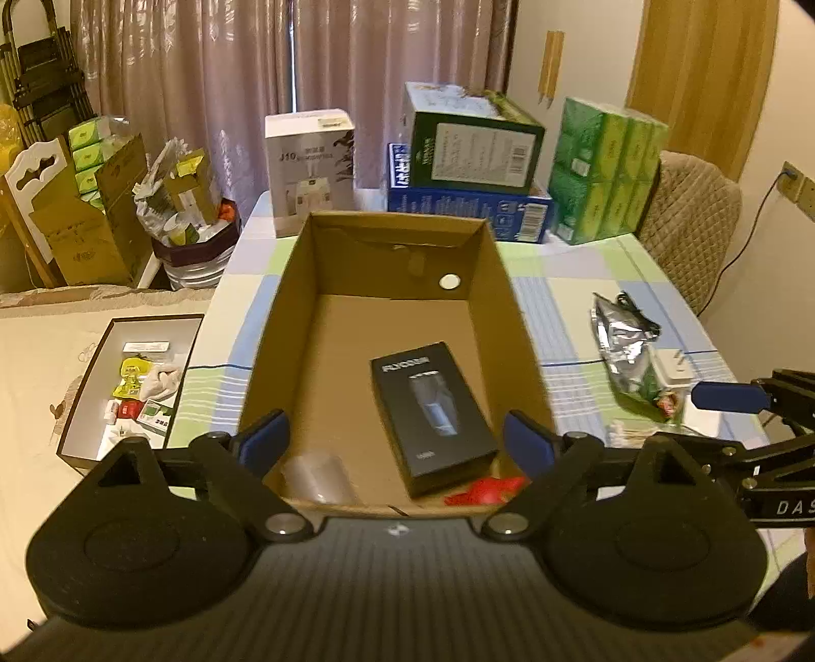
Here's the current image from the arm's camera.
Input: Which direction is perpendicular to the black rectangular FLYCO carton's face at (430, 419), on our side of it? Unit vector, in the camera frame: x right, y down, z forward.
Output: (0.06, -0.67, -0.74)
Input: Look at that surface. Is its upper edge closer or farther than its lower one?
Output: Farther
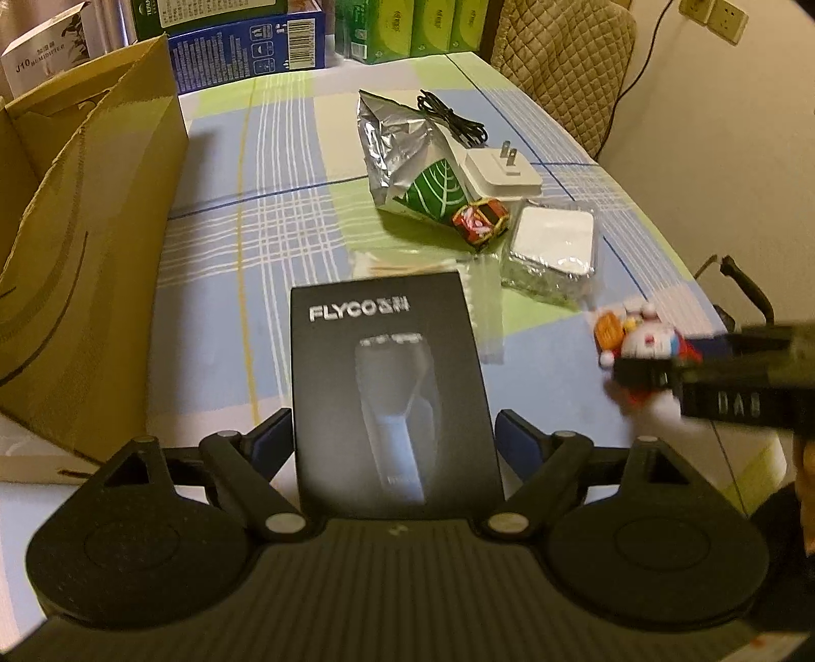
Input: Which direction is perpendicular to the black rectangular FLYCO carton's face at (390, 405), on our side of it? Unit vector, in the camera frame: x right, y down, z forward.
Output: (-0.02, -0.39, -0.92)
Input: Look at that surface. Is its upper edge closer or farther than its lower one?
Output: Farther
